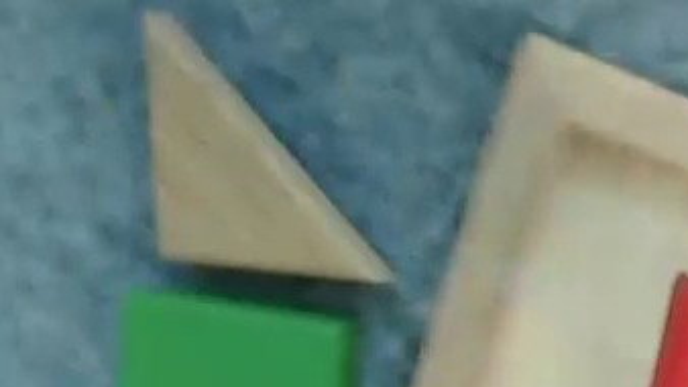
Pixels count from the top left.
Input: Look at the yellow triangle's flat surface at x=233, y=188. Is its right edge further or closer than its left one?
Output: closer
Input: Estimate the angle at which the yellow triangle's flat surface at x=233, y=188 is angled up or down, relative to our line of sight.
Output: up by 4 degrees
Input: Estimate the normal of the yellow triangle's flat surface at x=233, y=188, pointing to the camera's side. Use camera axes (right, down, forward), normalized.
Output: (-0.38, -0.07, -0.92)
